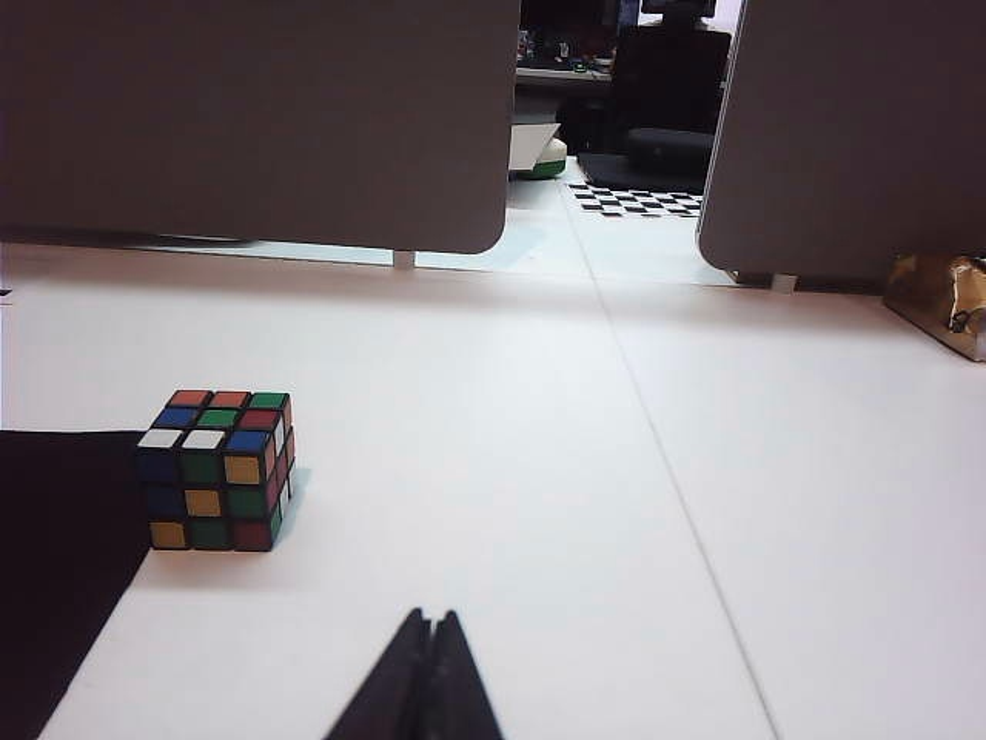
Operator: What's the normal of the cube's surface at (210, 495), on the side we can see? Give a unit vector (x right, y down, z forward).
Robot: [0.05, 0.44, -0.90]
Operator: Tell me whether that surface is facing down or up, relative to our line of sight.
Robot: down
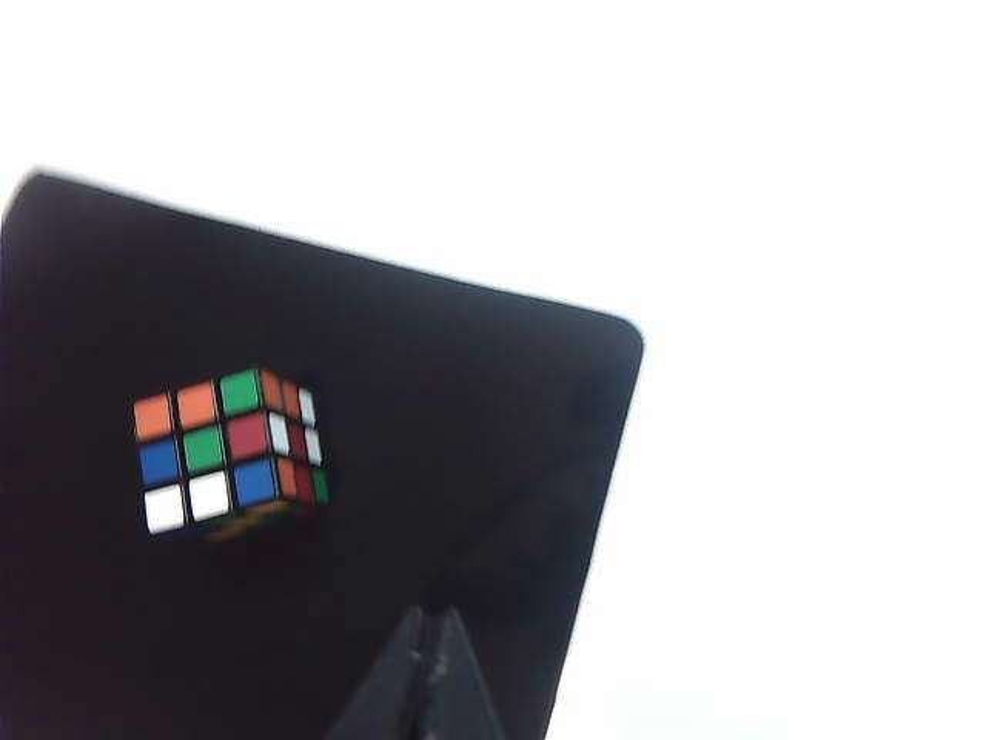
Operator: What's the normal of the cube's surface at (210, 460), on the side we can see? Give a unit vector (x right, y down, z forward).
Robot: [-0.14, -0.21, -0.97]
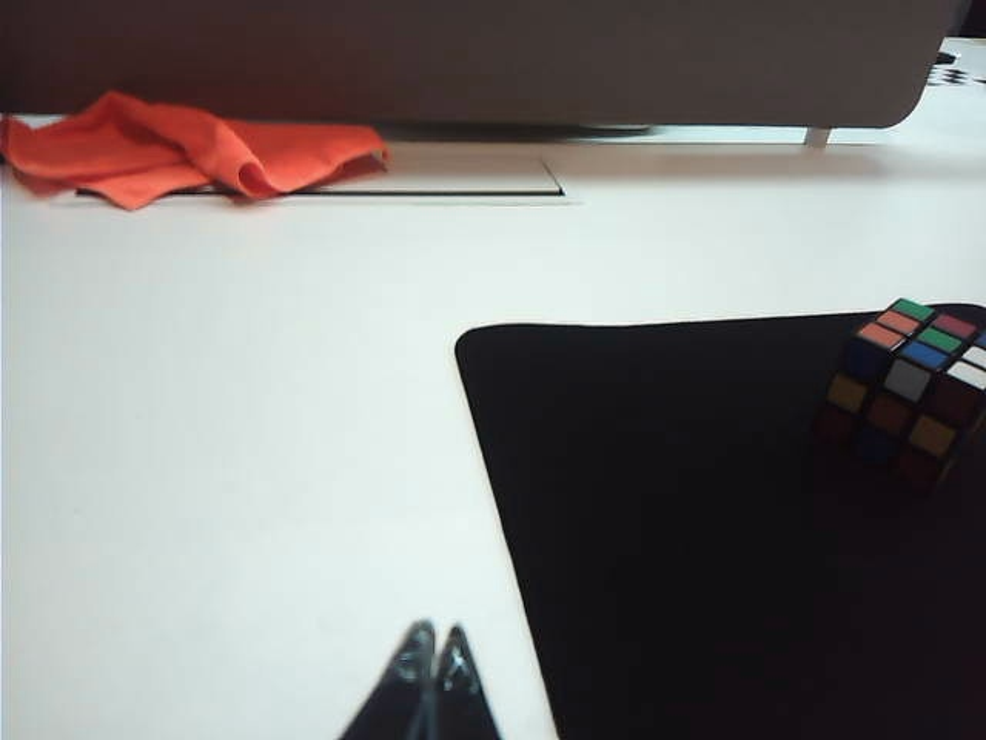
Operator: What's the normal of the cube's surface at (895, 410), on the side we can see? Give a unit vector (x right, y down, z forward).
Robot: [-0.73, 0.38, -0.57]
